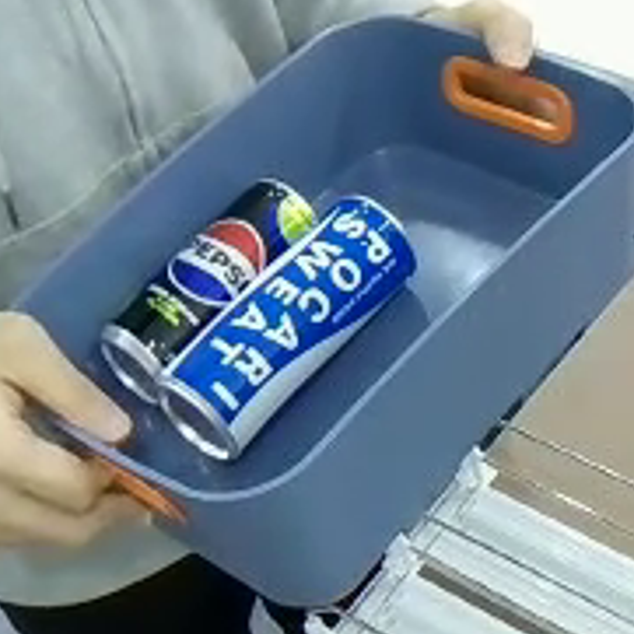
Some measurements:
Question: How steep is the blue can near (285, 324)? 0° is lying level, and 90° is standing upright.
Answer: 2°

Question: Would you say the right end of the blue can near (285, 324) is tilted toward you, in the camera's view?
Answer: No

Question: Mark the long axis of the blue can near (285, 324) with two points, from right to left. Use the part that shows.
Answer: (396, 220) and (178, 431)

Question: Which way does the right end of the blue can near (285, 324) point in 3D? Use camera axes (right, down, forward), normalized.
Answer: x=0.67, y=-0.64, z=0.37

